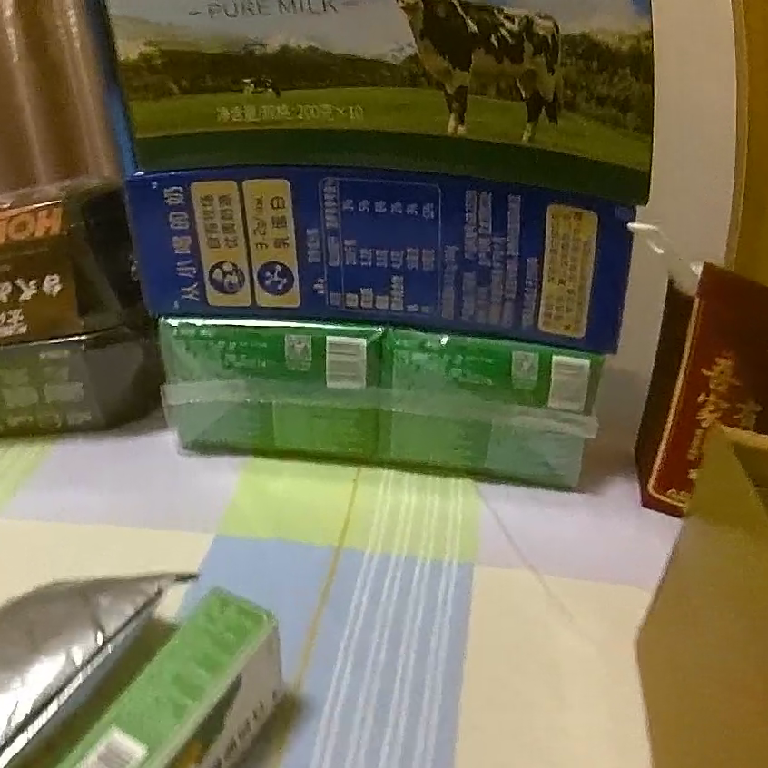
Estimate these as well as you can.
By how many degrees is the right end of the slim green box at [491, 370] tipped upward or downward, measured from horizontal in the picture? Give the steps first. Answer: Ends: right [601, 389]; left [380, 357]
Result: Down by 8 deg
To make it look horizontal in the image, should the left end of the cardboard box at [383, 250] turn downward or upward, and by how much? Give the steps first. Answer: Ends: left [131, 242]; right [630, 294]
Result: Turn it down by 6 deg
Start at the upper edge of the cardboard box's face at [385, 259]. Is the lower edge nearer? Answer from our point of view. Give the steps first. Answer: Normal (right, down, forward): (-0.07, 0.45, -0.89)
Result: No
